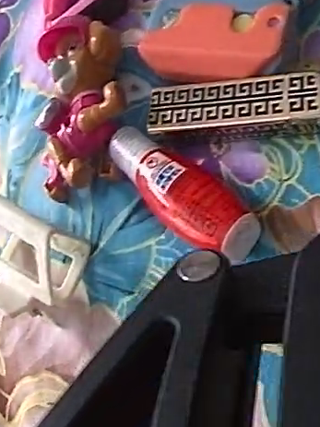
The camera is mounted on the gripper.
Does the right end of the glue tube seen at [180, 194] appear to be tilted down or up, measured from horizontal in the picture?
Down.

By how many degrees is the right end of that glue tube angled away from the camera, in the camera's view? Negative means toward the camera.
-37

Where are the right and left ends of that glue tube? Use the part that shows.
[251, 249] and [113, 134]

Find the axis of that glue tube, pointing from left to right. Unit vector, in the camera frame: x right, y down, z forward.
[0.62, 0.51, -0.59]

